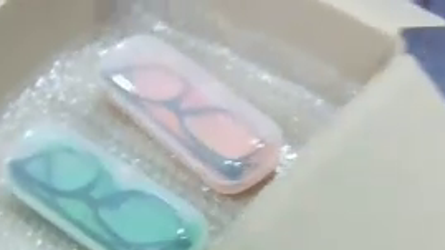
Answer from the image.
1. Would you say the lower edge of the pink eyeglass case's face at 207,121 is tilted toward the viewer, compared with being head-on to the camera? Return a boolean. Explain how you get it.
Normal (right, down, forward): x=-0.04, y=-0.64, z=-0.77
Result: True
